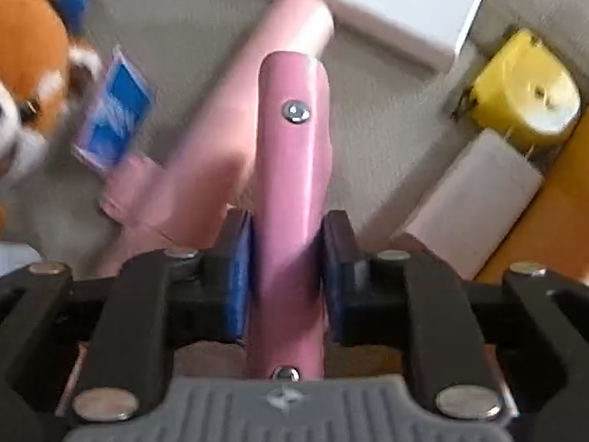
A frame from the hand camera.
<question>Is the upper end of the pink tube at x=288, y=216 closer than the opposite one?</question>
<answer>No.</answer>
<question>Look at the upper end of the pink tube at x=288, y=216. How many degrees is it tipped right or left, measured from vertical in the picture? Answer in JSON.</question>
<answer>{"direction": "right", "degrees": 2}</answer>
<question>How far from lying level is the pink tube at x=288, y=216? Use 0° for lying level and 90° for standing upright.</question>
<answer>4°.</answer>
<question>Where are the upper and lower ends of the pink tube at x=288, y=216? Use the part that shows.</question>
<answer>x=294, y=52 and x=282, y=379</answer>
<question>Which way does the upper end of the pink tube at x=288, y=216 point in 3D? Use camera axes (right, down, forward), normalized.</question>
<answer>(0.03, -0.97, 0.22)</answer>
